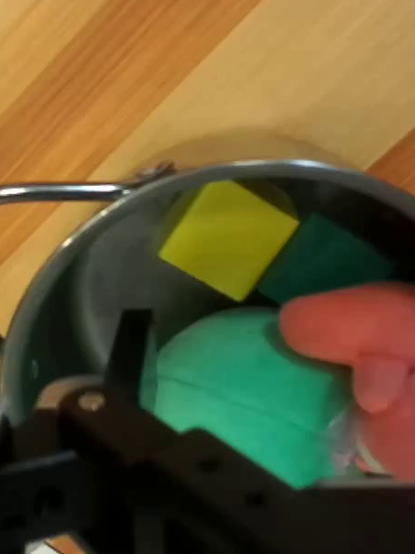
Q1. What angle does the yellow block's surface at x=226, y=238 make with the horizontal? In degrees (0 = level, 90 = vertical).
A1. 4 degrees

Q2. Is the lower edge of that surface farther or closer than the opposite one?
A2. farther

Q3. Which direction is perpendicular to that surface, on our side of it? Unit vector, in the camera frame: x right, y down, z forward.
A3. (0.06, 0.43, -0.90)

